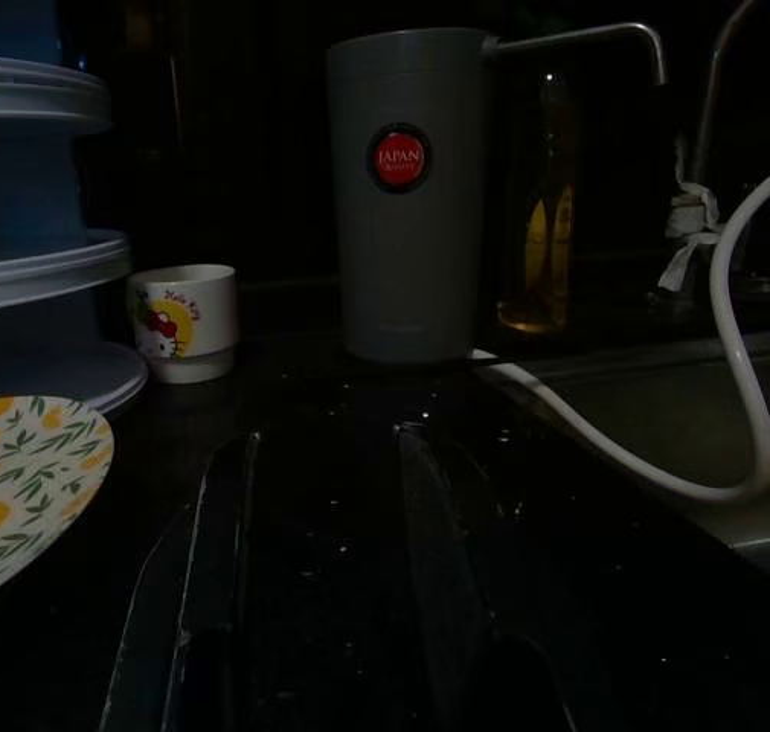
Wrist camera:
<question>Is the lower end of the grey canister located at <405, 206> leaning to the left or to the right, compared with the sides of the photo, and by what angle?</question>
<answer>To the right by 1°</answer>
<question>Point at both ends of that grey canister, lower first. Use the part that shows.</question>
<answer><408, 362> and <401, 31></answer>
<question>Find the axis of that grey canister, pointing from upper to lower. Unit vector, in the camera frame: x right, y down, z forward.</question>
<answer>[0.03, 0.93, 0.37]</answer>
